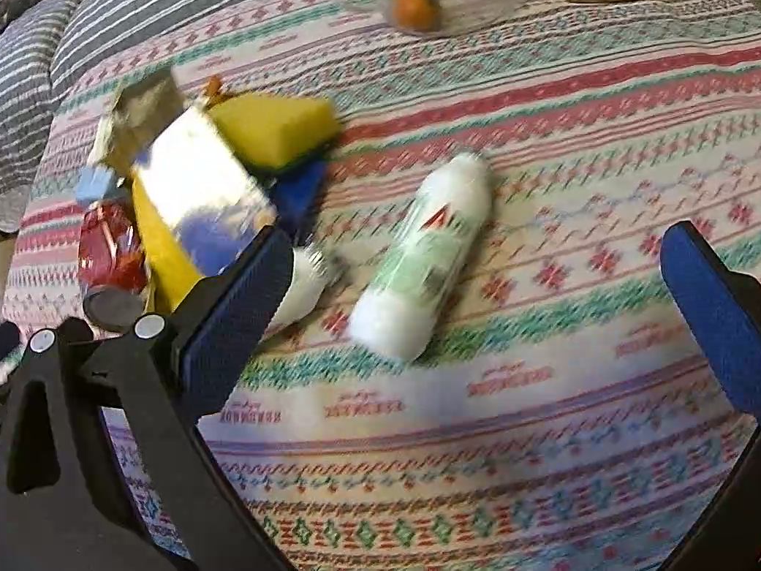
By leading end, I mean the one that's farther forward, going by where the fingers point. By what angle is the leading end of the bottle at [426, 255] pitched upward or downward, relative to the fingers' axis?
upward by 35°

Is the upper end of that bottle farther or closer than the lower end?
farther

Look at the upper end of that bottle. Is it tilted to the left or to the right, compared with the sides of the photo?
to the right

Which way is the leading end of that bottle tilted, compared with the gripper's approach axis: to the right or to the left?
to the right

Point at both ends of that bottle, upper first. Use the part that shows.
[476, 155] and [376, 353]

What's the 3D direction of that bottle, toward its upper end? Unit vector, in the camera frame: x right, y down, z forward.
[0.46, -0.87, 0.18]

